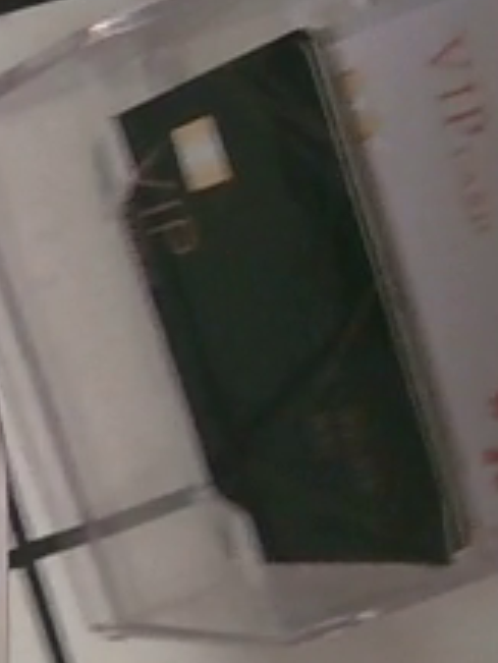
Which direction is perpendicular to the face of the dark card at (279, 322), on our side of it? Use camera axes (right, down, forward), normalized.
x=-0.66, y=0.30, z=-0.69
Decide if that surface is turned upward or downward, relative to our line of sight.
Down.
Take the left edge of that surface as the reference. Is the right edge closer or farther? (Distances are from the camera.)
Closer.
